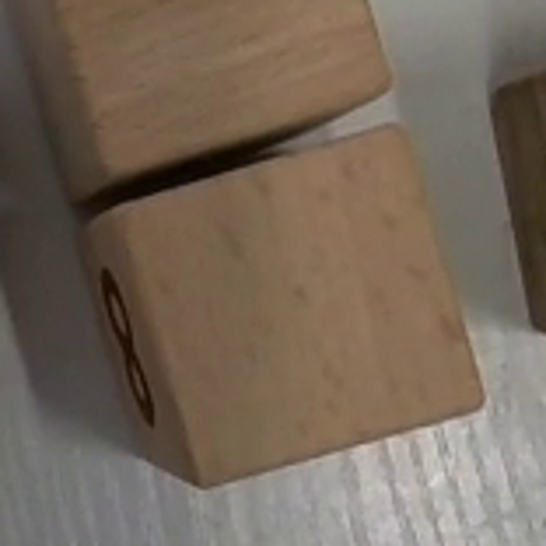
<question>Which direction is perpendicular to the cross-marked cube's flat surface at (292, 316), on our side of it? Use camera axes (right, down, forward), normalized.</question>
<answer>[0.28, -0.02, -0.96]</answer>
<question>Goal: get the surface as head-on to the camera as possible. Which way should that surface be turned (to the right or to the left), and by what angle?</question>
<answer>turn it to the left by 17 degrees</answer>
